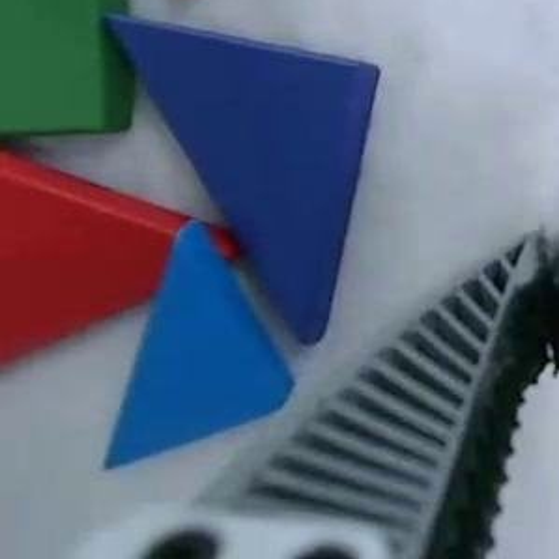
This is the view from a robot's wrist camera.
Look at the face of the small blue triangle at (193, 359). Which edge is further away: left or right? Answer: the left edge
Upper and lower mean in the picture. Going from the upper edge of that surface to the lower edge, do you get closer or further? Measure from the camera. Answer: further
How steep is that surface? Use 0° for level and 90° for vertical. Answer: 7 deg
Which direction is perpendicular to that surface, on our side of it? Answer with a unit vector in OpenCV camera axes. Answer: [-0.40, 0.25, -0.88]
